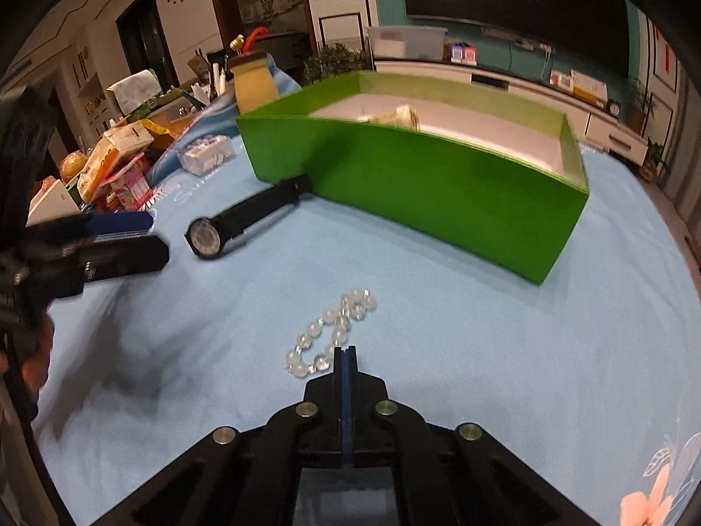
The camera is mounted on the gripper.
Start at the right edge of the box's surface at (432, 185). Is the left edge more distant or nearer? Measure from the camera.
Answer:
more distant
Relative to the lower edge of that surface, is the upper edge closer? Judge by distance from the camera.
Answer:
yep
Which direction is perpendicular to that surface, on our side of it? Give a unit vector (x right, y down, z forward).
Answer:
x=-0.58, y=0.66, z=-0.48
